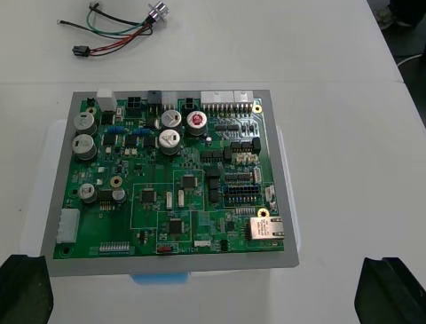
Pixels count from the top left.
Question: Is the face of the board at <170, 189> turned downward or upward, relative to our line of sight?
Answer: Up.

